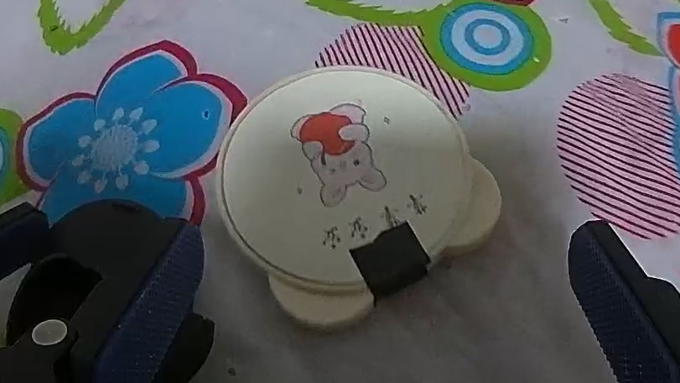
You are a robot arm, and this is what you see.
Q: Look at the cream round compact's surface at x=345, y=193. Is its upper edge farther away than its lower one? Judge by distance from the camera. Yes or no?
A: yes
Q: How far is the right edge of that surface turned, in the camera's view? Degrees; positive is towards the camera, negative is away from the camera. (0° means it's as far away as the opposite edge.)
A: 3
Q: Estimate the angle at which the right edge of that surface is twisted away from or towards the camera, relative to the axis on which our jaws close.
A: 0°
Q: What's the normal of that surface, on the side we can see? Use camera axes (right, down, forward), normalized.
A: (-0.06, -0.45, -0.89)
